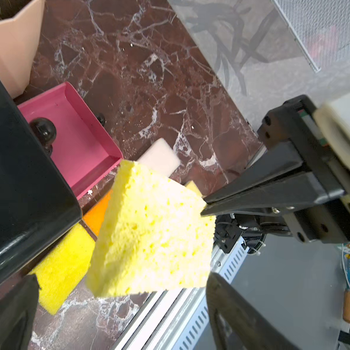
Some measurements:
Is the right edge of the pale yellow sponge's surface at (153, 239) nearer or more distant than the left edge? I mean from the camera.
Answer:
More distant
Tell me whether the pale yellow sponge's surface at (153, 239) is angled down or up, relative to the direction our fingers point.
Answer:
Up
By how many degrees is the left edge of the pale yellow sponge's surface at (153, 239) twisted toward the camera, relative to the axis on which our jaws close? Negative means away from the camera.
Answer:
35
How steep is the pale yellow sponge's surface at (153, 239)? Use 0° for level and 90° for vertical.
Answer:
23°
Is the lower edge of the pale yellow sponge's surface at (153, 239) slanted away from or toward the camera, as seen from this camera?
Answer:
Away
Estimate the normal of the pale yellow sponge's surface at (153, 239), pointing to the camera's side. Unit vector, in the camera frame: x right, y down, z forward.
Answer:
[0.77, 0.12, -0.63]
